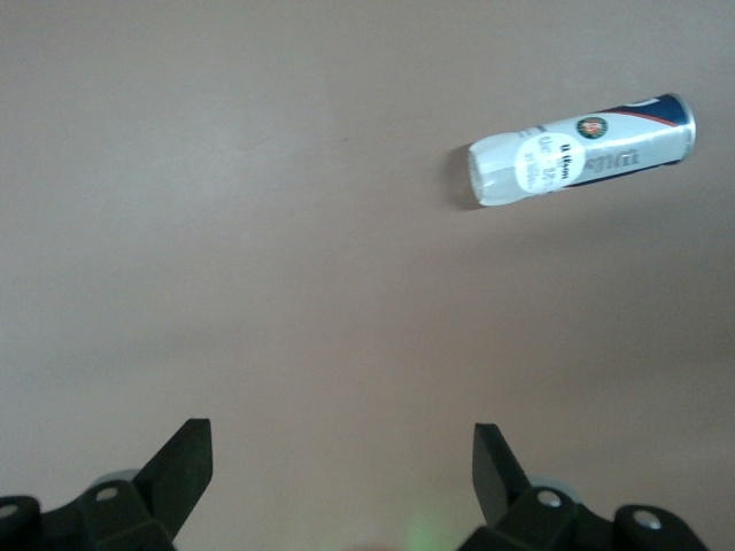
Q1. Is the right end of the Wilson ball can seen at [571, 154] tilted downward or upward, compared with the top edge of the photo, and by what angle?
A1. Up by 15°

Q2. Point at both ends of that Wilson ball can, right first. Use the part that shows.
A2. [694, 121] and [471, 180]

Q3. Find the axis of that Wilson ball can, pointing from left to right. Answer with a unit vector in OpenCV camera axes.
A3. [0.96, -0.24, -0.11]

